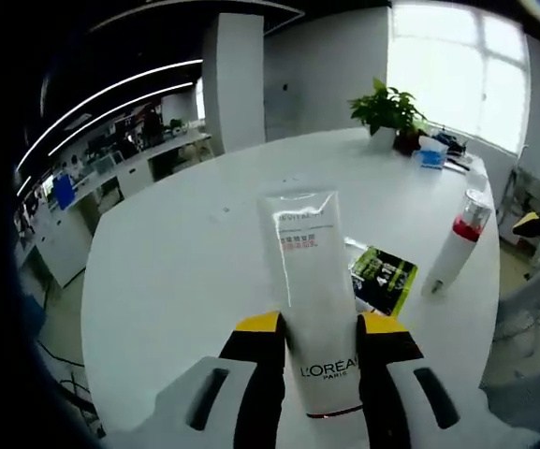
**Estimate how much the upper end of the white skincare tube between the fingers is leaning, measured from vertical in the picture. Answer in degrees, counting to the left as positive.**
8

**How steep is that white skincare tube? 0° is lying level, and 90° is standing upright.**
42°

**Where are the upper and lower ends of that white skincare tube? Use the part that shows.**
column 303, row 190 and column 334, row 415

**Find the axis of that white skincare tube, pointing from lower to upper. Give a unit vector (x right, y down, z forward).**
(-0.09, -0.97, 0.22)

